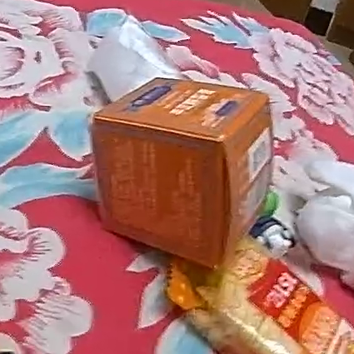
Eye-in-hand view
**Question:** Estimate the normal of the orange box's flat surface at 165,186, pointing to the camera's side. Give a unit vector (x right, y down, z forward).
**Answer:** (-0.45, 0.41, -0.79)

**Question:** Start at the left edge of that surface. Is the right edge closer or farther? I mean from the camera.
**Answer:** Closer

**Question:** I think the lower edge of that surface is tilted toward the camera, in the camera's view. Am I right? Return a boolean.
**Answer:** False

